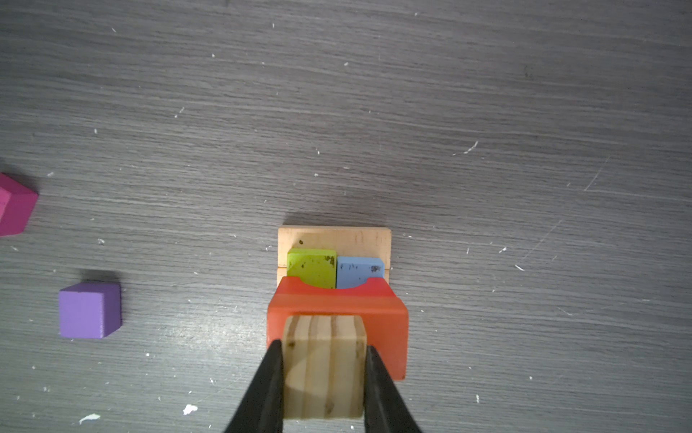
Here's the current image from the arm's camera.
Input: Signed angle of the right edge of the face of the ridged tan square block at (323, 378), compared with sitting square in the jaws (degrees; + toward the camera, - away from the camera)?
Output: -1
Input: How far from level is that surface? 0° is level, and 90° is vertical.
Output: 8°
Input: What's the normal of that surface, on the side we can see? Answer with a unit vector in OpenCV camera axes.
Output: x=0.08, y=-0.03, z=-1.00
